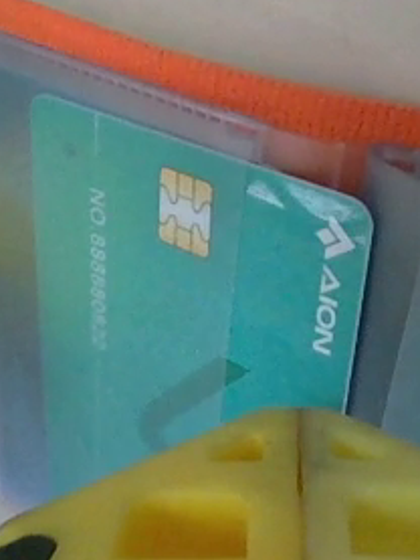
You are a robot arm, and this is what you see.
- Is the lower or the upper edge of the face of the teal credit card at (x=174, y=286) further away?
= Lower
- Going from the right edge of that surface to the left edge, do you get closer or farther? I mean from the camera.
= Farther
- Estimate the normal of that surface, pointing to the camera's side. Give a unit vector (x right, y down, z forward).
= (-0.57, 0.43, -0.70)
